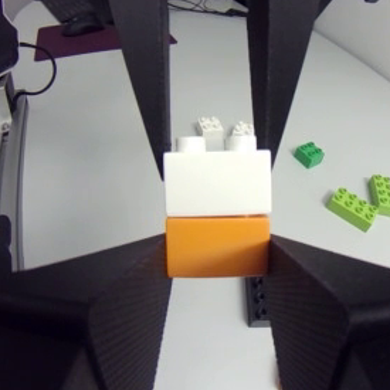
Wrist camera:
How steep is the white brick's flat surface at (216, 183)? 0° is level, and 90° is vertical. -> 50°
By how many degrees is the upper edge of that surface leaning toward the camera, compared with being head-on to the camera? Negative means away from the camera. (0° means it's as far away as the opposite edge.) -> 5
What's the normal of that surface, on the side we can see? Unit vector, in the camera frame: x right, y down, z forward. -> x=-0.07, y=0.12, z=-0.99
